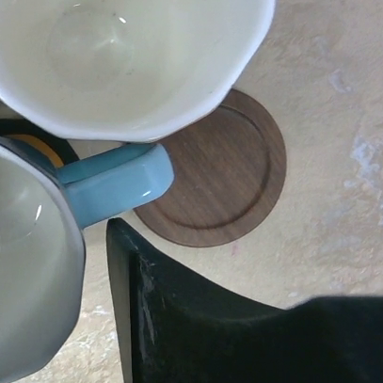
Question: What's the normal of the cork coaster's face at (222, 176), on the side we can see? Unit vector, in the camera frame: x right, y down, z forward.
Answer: [0.27, 0.16, -0.95]

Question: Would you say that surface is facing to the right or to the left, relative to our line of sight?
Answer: Right

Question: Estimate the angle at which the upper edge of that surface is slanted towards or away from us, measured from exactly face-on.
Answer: Towards by 8°

